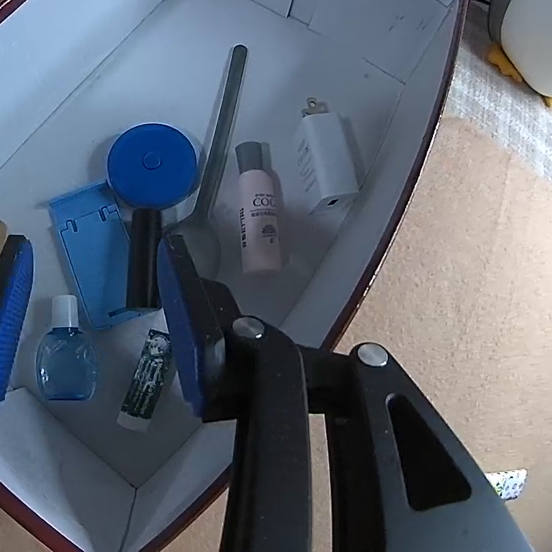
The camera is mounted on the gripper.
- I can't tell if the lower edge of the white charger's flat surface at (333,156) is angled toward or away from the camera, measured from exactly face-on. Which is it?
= Toward.
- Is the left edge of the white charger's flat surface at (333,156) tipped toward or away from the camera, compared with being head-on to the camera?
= Toward.
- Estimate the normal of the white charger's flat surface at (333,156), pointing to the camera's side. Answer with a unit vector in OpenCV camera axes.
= (0.17, -0.16, -0.97)
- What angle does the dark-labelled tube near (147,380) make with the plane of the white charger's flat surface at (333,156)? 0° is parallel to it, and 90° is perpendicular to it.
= 0 degrees.
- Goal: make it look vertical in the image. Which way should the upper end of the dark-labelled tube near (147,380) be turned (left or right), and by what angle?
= Turn it 20 degrees left.
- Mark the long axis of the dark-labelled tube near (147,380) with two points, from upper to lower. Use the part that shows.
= (164,331) and (129,429)
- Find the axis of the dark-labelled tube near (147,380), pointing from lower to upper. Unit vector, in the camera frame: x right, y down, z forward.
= (0.19, -0.96, 0.18)
